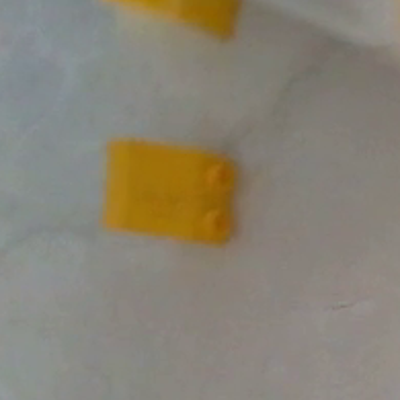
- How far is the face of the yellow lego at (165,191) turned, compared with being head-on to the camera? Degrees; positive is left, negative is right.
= 21
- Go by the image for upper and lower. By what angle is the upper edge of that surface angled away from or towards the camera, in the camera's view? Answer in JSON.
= {"direction": "towards", "degrees": 2}
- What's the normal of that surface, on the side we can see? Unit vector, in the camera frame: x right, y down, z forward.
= (-0.33, 0.04, -0.94)
